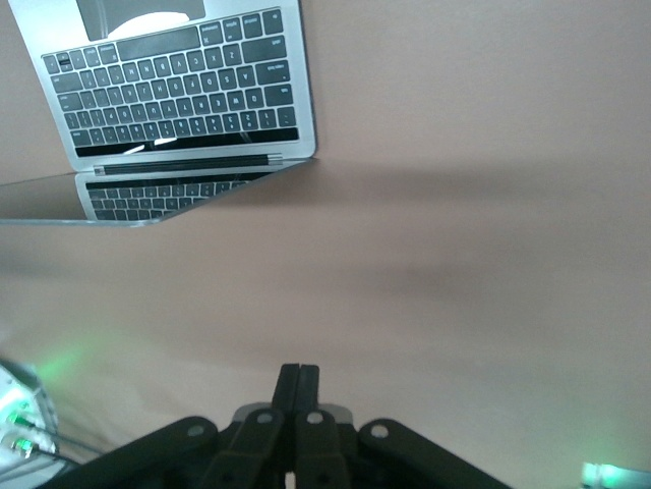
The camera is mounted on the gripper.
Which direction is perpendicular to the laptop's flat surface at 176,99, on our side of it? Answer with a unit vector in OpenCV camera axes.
x=-0.34, y=0.39, z=-0.85
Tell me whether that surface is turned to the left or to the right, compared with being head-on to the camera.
left
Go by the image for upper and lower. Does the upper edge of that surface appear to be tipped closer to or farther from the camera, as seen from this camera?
closer
